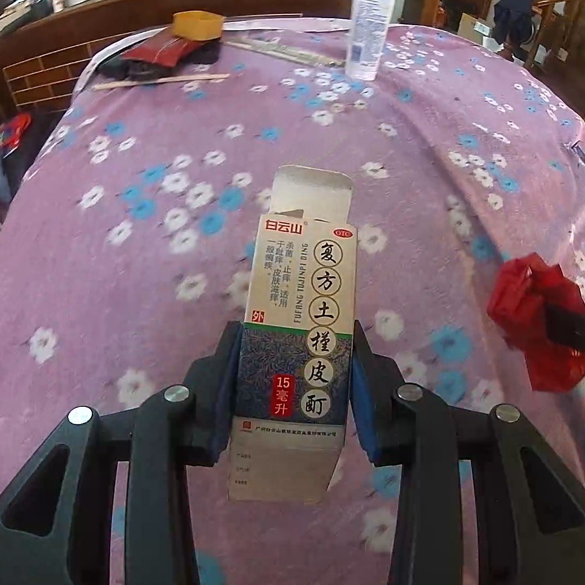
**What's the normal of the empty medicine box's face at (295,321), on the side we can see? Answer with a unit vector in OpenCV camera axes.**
(0.10, -0.27, -0.96)

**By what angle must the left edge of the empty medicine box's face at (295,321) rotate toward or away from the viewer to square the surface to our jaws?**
turn it away from the viewer by 5°

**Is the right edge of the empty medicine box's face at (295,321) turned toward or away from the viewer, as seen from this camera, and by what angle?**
away from the viewer by 6°

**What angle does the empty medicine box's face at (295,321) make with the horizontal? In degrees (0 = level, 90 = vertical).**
13°

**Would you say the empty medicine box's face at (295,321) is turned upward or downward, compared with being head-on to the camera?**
upward

